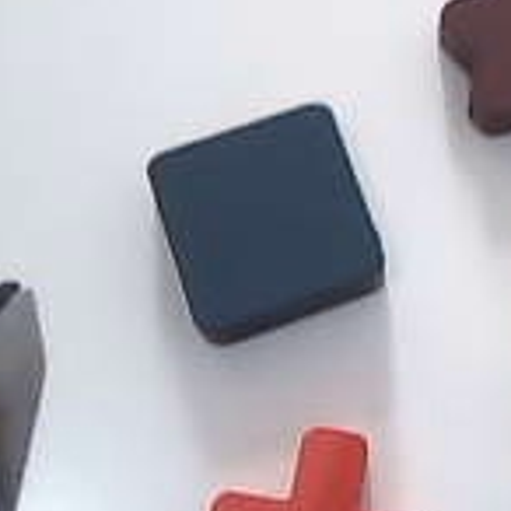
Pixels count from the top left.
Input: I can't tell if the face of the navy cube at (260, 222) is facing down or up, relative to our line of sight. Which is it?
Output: Up
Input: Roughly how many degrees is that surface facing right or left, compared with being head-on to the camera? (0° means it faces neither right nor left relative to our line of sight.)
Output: Left by 6 degrees
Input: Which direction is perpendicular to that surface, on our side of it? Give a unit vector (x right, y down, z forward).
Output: (-0.10, -0.22, -0.97)
